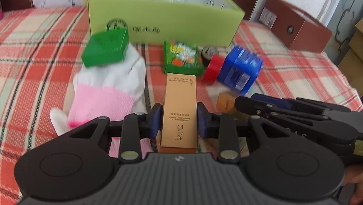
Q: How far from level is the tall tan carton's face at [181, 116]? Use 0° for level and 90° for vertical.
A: 9°
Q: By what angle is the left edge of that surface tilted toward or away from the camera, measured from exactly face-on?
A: toward by 5°
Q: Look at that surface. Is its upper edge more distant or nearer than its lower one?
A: more distant
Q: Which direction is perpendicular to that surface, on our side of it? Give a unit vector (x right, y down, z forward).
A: (0.08, -0.55, -0.83)
